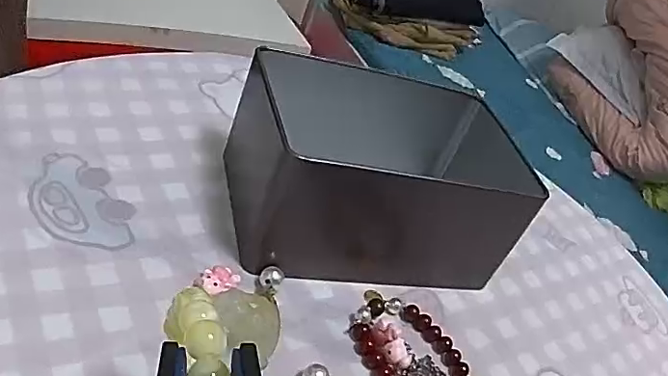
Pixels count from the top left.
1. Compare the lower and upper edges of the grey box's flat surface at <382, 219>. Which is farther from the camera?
lower
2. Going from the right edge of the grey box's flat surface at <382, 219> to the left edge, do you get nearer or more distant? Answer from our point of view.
nearer
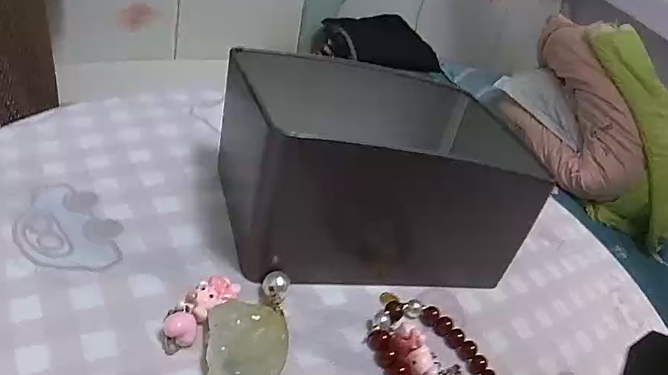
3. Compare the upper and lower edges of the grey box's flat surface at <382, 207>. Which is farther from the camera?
lower
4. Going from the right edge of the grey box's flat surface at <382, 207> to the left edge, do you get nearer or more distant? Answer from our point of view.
nearer
